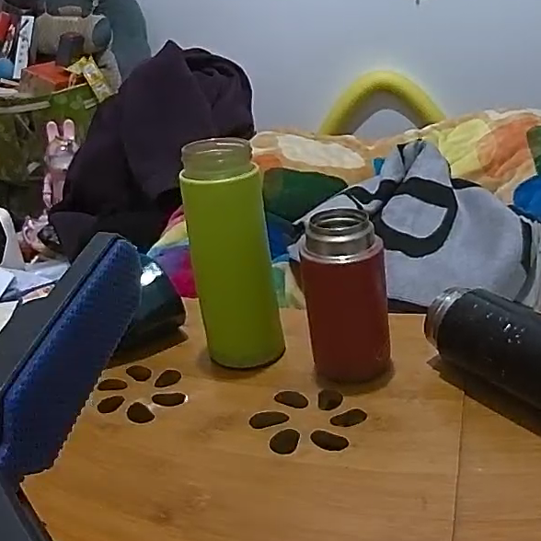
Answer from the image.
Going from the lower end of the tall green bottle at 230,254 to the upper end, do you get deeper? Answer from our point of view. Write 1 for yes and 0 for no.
0
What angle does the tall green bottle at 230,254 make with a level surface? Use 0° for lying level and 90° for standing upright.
88 deg
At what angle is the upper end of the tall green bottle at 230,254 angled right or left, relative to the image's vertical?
left by 9 deg
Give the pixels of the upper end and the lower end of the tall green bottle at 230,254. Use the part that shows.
213,138 and 251,368
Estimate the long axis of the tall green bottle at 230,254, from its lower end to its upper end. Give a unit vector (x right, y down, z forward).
[-0.12, -0.90, -0.41]
